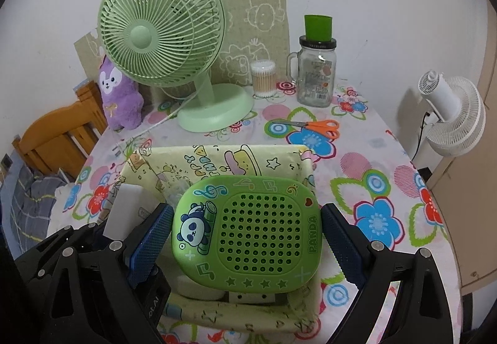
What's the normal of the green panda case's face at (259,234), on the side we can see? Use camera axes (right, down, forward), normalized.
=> [0.00, -0.42, -0.91]
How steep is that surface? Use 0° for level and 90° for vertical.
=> 15 degrees
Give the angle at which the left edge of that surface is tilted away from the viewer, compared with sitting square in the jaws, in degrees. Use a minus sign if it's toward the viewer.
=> 1
